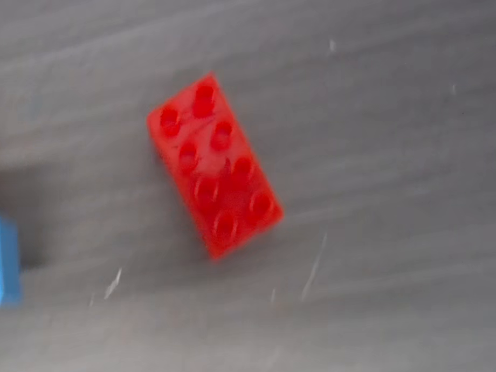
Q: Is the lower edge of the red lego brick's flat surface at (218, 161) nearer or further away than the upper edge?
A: nearer
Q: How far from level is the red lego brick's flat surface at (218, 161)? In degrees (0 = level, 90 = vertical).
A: 3°
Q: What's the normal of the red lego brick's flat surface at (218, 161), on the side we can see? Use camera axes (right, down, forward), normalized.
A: x=0.11, y=-0.33, z=-0.94
